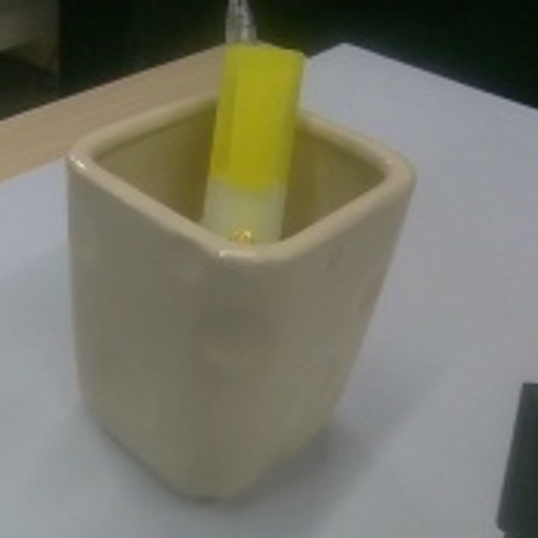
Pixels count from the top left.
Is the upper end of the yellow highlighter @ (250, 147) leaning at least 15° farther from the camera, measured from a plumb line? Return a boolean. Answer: True
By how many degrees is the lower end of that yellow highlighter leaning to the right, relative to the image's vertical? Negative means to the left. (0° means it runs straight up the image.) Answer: -7
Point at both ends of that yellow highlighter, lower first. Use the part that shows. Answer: (238, 242) and (264, 44)
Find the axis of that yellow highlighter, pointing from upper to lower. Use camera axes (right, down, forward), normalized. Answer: [-0.13, 0.99, 0.05]
